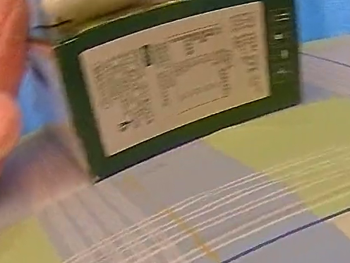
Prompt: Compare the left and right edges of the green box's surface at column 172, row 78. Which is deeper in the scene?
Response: Right

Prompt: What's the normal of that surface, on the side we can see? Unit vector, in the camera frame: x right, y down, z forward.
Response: [0.38, 0.21, -0.90]

